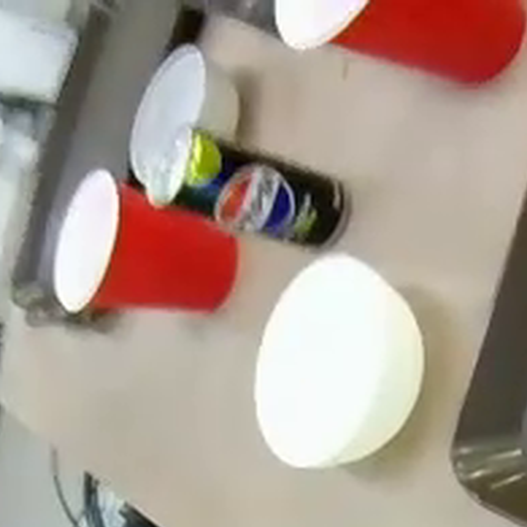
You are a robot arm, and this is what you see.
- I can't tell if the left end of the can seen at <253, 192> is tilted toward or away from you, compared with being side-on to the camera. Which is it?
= Toward.
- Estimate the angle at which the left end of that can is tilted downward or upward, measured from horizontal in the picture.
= Up by 19°.
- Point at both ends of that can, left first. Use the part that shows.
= <162, 162> and <343, 224>
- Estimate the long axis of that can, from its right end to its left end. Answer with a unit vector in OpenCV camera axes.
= (-0.82, -0.27, -0.50)
